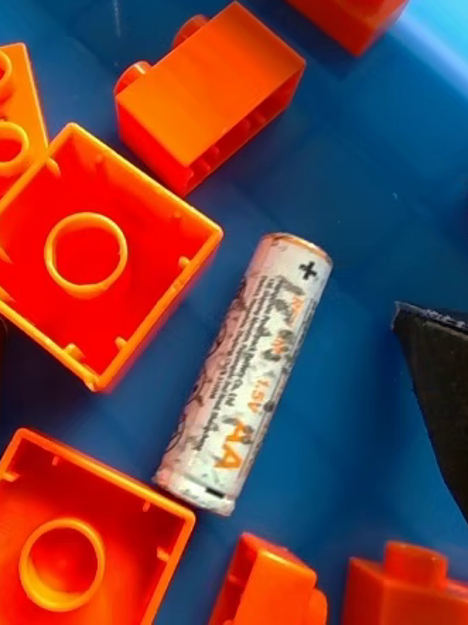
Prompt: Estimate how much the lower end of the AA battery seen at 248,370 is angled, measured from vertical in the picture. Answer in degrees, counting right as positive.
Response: -24

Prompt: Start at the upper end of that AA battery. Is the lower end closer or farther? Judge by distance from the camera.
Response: Closer.

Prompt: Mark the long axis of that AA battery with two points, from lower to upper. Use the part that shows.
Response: 189,504 and 305,240

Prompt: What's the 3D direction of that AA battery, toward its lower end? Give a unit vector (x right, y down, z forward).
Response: [-0.40, 0.87, -0.28]

